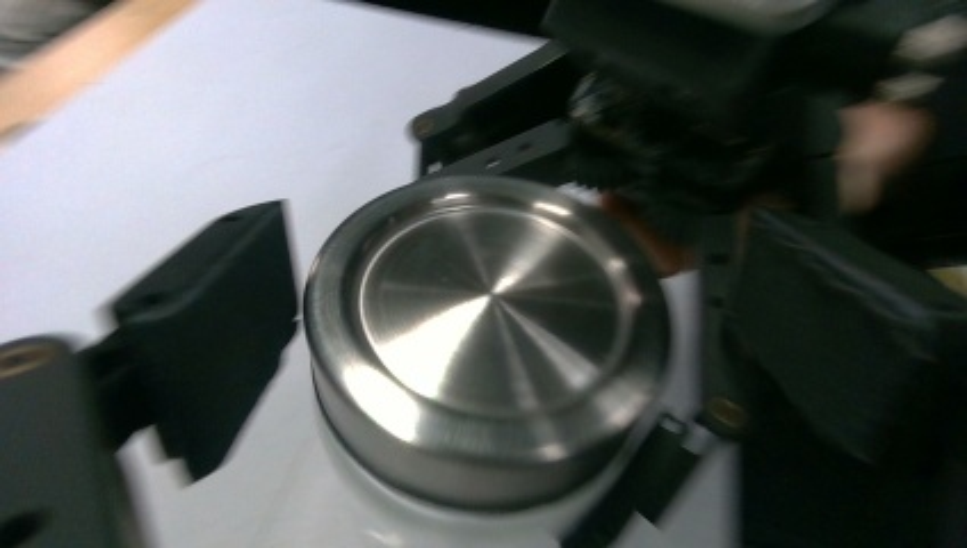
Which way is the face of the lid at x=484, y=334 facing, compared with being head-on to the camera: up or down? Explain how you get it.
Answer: Normal (right, down, forward): x=0.10, y=-0.53, z=-0.84
Result: up
